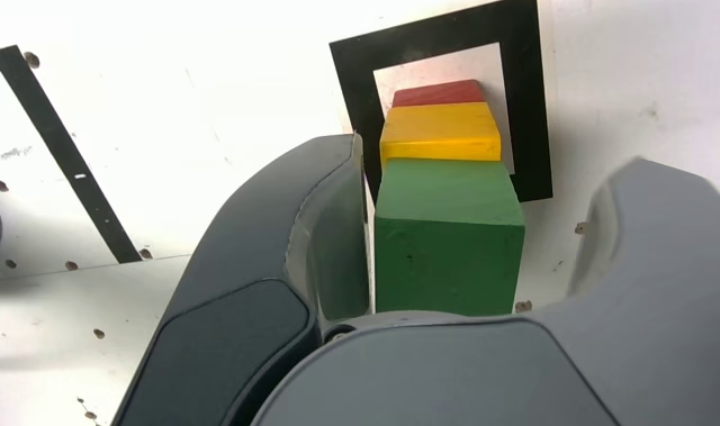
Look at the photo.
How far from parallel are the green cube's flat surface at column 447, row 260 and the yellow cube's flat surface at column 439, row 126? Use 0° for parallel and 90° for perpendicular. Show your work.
Normal (right, down, forward): x=-0.16, y=0.42, z=-0.89
Other normal: x=-0.13, y=-0.86, z=-0.49
Result: 84 degrees

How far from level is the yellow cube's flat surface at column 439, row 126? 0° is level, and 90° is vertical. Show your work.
Normal (right, down, forward): x=-0.13, y=-0.86, z=-0.49
Up: x=-0.13, y=0.52, z=-0.84
Result: 89 degrees

